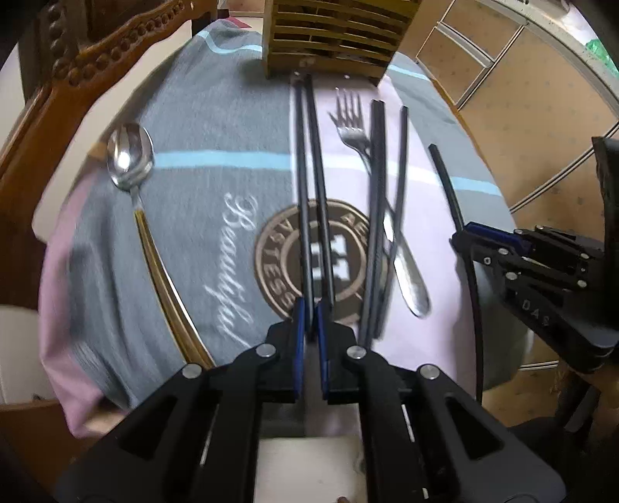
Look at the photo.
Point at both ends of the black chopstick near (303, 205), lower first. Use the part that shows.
(310, 333) and (297, 78)
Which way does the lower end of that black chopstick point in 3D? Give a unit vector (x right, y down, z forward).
x=0.06, y=0.93, z=-0.36
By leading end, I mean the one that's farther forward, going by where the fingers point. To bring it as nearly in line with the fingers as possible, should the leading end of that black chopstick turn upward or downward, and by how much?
turn it downward by 52 degrees
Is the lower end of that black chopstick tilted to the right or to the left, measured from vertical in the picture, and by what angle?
to the right by 3 degrees
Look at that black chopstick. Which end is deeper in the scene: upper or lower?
the upper end
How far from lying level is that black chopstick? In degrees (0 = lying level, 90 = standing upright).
1 degree
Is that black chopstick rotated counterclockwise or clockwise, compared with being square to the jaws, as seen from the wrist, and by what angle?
counterclockwise by 4 degrees
